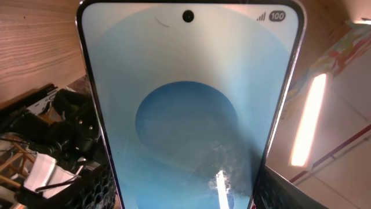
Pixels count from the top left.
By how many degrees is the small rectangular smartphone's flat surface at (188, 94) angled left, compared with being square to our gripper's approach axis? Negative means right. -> 2
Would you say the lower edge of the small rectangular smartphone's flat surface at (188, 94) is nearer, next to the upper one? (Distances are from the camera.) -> no
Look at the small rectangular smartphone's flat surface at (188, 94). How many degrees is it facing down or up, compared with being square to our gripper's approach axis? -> 1 degree up
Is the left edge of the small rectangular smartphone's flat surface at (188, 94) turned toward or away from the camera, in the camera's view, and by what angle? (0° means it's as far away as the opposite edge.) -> 1 degree away
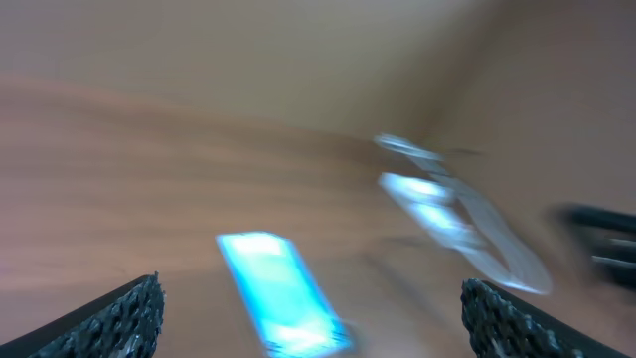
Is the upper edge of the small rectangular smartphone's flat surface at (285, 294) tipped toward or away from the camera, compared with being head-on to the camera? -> away
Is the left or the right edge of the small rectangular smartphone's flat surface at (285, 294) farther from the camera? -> right
